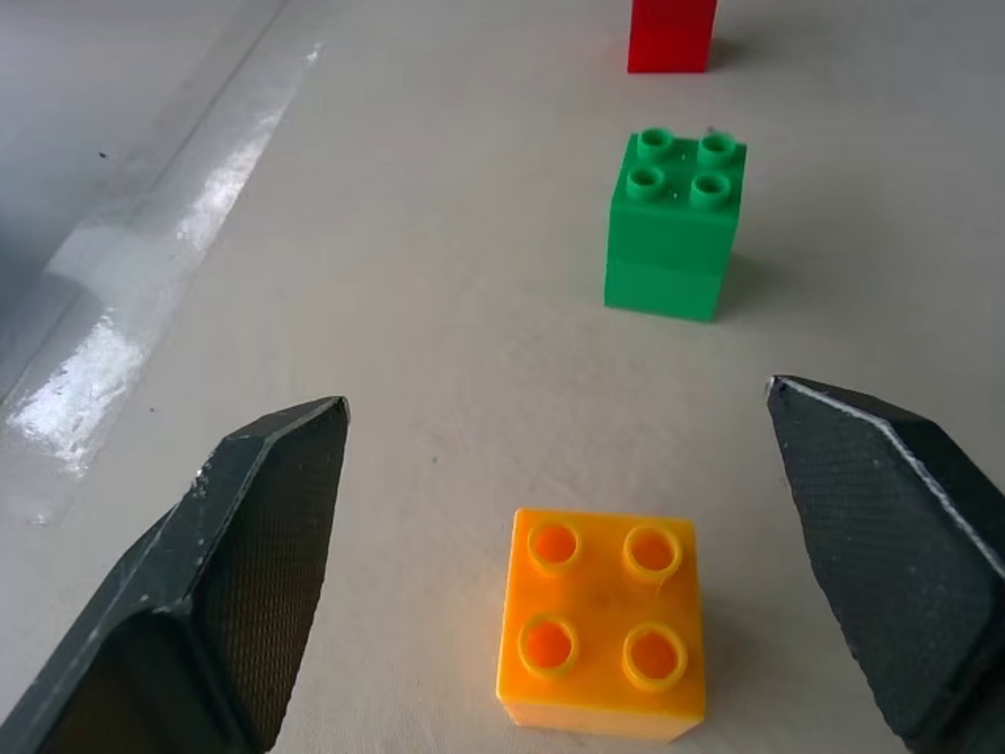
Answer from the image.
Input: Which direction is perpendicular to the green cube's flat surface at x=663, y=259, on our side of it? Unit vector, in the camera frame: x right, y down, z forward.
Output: x=-0.26, y=0.73, z=-0.63
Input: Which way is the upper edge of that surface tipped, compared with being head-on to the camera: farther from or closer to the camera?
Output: closer
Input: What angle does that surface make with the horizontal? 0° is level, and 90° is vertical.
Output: 84°
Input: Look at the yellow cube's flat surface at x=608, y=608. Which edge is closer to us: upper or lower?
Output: lower
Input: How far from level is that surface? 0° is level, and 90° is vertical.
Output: 5°
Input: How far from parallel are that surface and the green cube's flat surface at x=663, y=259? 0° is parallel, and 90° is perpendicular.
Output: 79°
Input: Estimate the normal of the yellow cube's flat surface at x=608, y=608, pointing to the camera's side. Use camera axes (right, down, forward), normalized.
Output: x=-0.14, y=-0.51, z=-0.85
